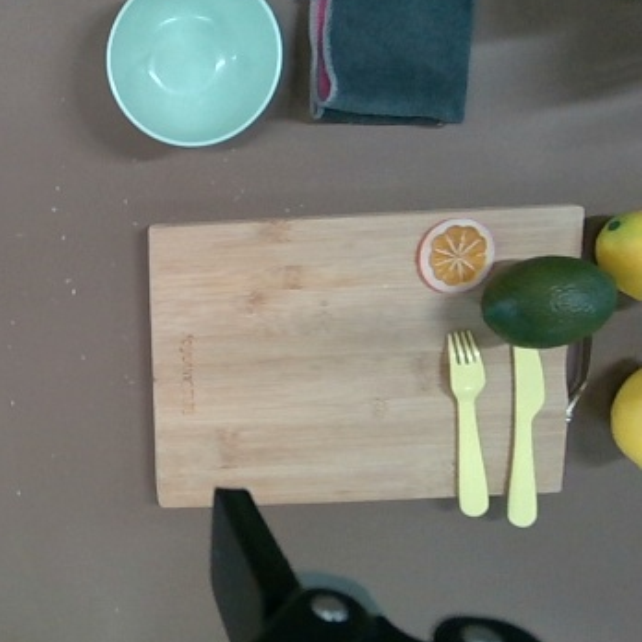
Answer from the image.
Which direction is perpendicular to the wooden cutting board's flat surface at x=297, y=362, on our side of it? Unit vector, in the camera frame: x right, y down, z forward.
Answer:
[0.29, 0.28, -0.91]
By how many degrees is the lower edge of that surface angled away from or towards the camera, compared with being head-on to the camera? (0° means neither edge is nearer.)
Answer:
Away by 20°.
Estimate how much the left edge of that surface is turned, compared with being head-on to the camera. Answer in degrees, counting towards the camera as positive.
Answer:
16
